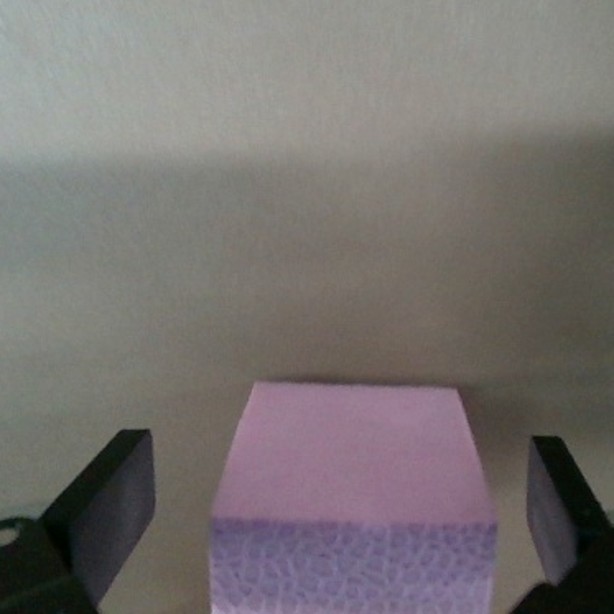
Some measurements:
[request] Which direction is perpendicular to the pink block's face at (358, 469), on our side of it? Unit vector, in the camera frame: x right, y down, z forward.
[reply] x=0.02, y=-0.94, z=-0.35
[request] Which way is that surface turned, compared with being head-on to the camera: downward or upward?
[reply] up
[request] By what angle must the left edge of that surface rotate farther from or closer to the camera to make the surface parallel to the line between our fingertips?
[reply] turn it 4 degrees farther from the camera
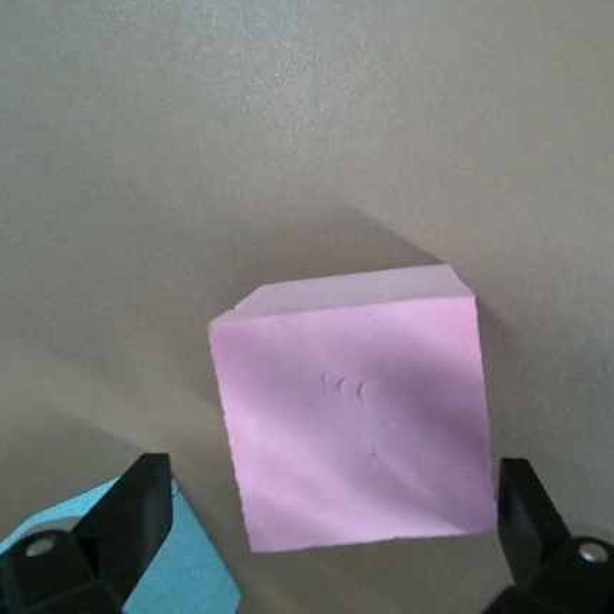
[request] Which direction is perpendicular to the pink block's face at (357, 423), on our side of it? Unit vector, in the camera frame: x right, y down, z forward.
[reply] x=-0.14, y=0.20, z=-0.97
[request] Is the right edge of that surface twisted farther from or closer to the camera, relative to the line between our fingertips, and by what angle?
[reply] 2 degrees closer
